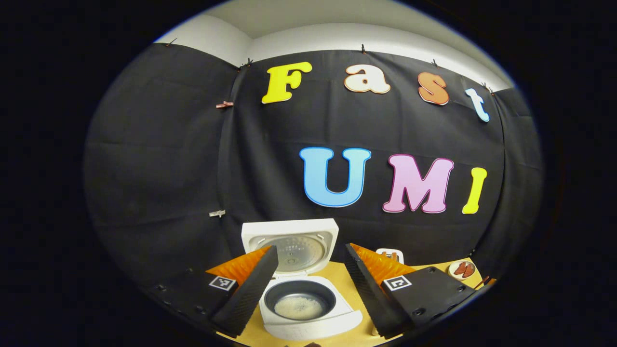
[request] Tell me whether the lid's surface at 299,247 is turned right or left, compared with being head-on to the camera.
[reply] right
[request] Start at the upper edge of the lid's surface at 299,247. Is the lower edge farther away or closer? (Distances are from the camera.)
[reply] farther away
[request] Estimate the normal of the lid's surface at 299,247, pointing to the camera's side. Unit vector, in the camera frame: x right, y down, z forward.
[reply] [0.25, 0.25, -0.93]
